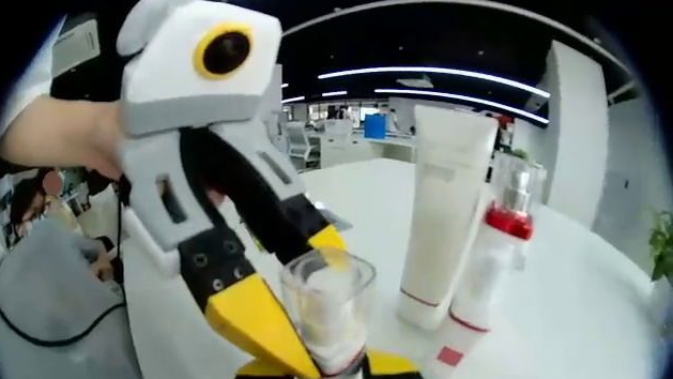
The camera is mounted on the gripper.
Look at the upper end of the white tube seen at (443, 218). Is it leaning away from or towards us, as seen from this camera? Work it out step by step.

Ends: upper (455, 110); lower (413, 325)
Axis, lower to upper (right, down, forward): (0.02, -0.98, -0.22)
Result: towards

